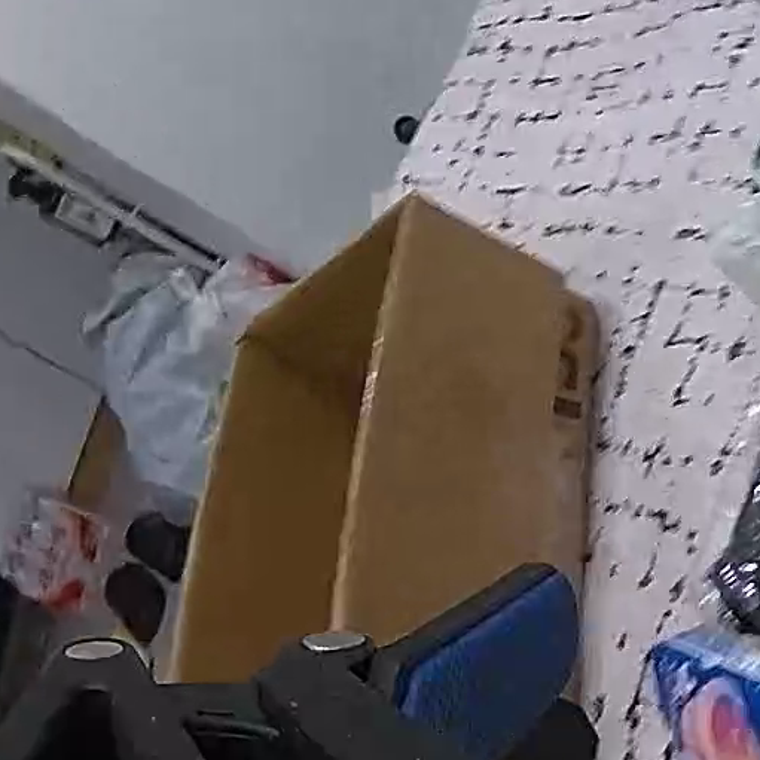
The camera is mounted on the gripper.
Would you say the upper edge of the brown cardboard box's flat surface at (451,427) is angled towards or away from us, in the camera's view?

Away.

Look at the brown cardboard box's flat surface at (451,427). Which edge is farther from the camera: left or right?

Right.

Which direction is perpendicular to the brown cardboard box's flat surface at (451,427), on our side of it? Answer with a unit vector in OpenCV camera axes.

(0.48, -0.36, -0.80)

